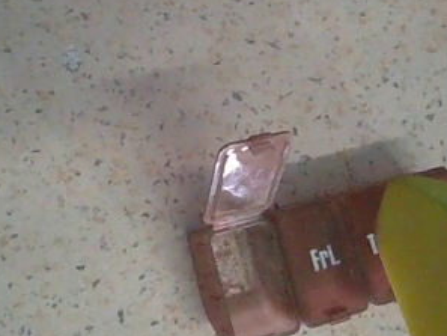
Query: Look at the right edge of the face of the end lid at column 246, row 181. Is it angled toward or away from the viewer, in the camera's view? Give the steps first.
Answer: Normal (right, down, forward): x=0.40, y=0.73, z=-0.55
Result: Away.
